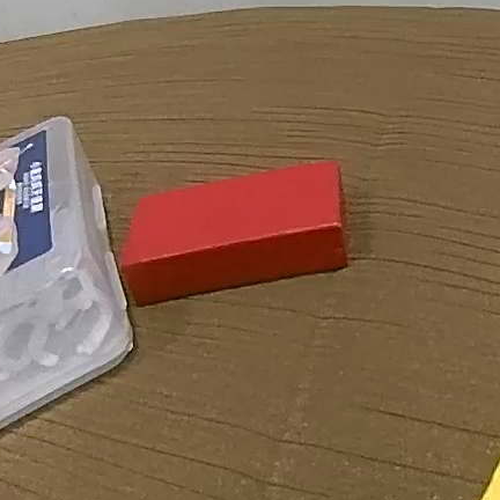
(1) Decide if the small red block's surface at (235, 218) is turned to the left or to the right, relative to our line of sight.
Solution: Left
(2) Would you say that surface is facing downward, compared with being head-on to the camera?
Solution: No
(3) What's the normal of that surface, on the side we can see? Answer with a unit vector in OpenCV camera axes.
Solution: (-0.26, -0.73, -0.63)
